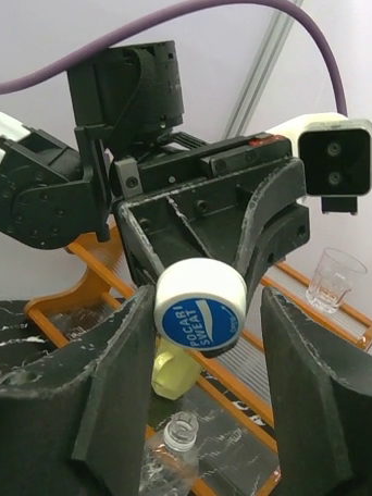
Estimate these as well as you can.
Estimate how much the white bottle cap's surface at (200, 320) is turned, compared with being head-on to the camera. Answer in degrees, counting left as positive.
4
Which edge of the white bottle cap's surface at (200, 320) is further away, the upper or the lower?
The lower edge
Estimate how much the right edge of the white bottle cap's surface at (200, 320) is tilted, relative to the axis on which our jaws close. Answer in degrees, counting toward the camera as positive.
2
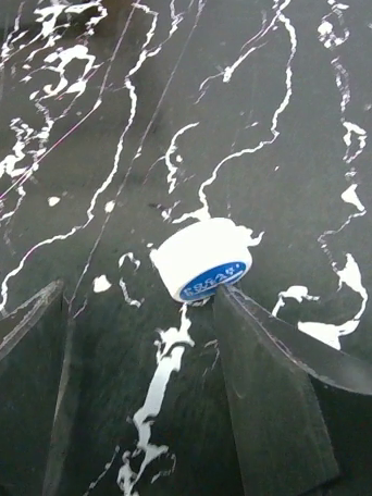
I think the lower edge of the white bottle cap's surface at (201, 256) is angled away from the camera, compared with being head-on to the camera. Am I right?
Nope
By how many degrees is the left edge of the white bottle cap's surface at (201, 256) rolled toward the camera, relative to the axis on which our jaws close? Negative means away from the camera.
-7
